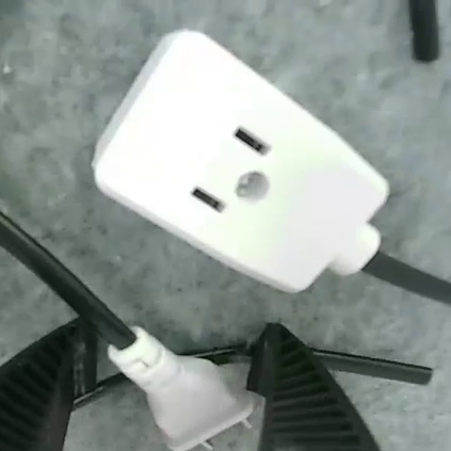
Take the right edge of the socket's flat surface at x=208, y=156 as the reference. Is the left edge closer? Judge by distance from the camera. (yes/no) yes
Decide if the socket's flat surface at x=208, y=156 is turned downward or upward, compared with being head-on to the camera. down
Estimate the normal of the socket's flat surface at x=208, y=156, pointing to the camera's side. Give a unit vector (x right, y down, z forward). [0.24, 0.38, -0.89]
